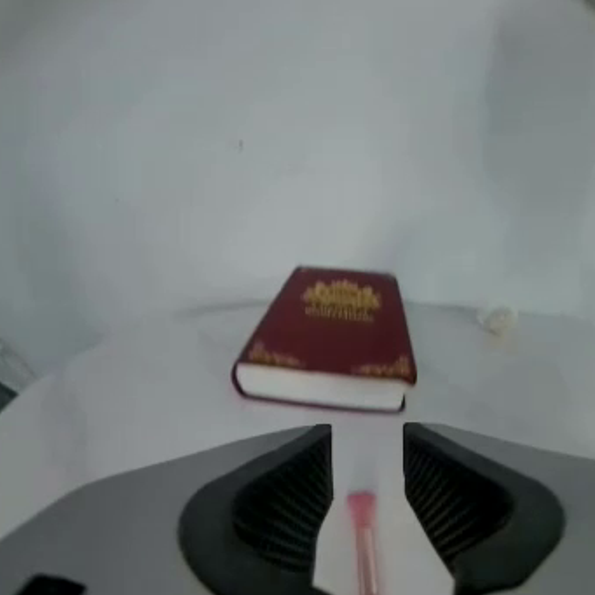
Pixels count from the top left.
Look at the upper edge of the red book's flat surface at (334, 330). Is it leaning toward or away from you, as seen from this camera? away
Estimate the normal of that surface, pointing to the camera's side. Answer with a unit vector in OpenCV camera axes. x=-0.03, y=-0.87, z=-0.49
